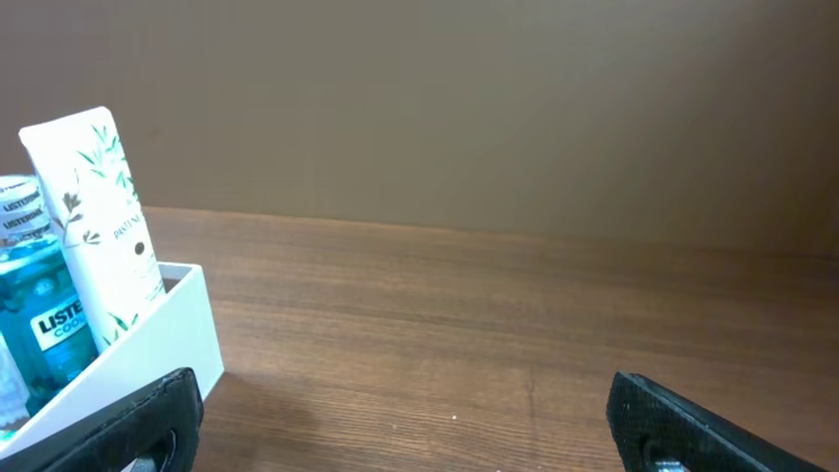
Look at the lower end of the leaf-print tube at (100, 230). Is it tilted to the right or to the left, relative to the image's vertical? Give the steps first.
Ends: lower (137, 339); upper (59, 110)
Result: To the right
